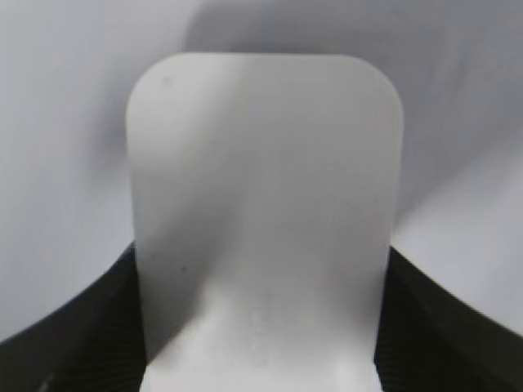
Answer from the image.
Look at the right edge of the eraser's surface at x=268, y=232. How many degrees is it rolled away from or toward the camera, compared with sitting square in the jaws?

1 degree toward the camera.

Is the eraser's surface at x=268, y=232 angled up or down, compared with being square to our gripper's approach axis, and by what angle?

12 degrees up.

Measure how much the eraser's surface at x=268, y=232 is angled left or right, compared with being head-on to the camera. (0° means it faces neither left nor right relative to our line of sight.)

1 degree right.

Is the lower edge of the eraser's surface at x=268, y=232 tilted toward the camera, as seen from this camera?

No.

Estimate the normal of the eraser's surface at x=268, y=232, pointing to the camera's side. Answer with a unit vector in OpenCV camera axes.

(0.01, 0.25, -0.97)

